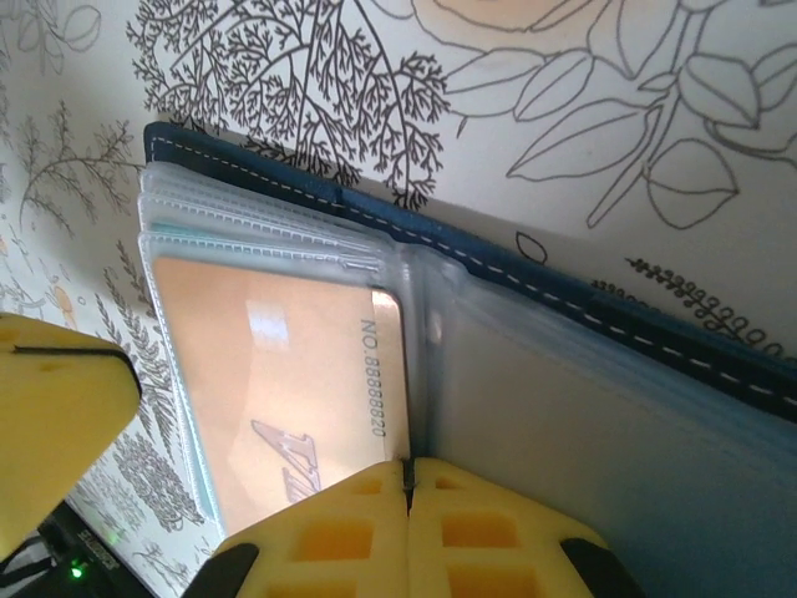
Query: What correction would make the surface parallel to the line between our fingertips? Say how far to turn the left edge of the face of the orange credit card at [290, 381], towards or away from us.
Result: turn it towards us by 28 deg
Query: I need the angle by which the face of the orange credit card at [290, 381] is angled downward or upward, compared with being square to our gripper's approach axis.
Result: down by 2 deg
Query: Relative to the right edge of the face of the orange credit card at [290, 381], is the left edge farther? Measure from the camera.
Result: yes
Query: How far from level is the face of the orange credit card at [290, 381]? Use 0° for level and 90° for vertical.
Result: 8 deg
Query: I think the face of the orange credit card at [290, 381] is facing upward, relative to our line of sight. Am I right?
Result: no
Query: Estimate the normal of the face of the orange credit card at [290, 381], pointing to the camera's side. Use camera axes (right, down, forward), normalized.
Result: [-0.47, 0.40, -0.79]
